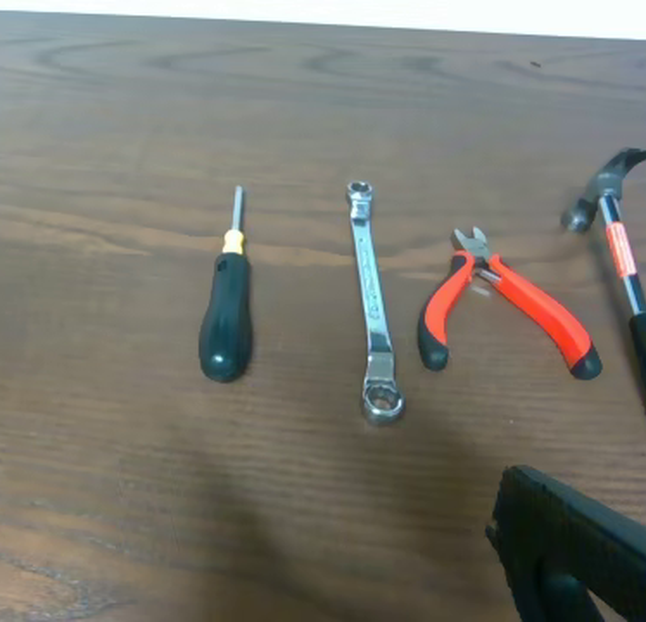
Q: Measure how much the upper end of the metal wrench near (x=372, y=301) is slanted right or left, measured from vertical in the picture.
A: 8° left
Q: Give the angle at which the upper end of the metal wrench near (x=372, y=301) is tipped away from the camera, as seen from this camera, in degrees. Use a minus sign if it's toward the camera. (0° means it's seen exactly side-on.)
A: 46
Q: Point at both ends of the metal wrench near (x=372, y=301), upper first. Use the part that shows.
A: (x=355, y=181) and (x=388, y=422)
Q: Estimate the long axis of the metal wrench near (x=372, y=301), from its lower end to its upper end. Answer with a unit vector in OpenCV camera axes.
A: [-0.04, -0.73, 0.69]
